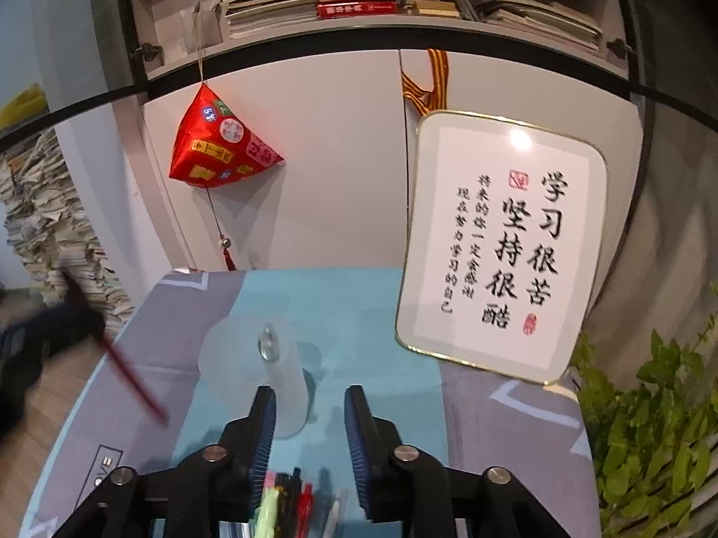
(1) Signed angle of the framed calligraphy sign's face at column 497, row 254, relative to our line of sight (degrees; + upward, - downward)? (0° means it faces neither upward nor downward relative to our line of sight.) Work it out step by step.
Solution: Normal (right, down, forward): [-0.35, 0.15, -0.92]
Result: -5
